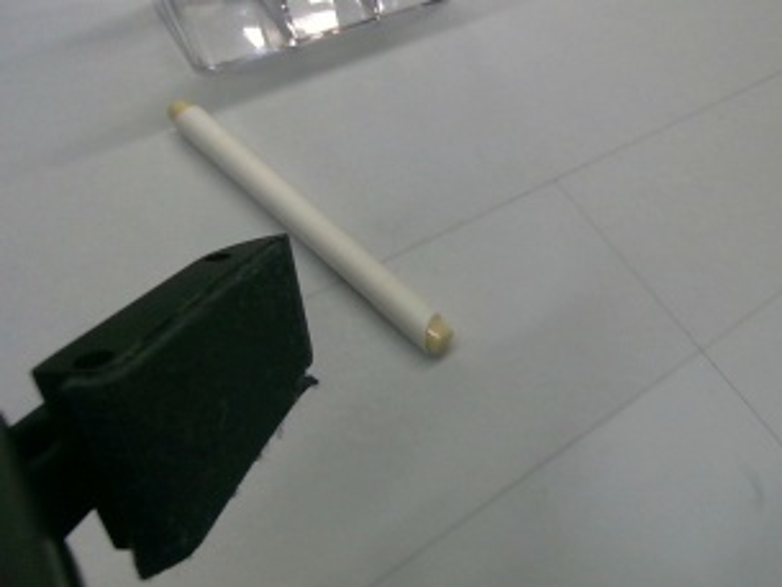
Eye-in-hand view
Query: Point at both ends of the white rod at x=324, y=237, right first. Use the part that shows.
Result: x=447, y=346 and x=172, y=104
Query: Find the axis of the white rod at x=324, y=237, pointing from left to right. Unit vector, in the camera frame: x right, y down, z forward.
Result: (0.67, 0.60, -0.44)
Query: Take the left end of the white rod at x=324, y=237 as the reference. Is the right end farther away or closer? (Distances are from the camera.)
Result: Closer
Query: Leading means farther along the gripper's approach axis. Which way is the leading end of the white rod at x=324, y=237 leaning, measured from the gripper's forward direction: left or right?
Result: Left
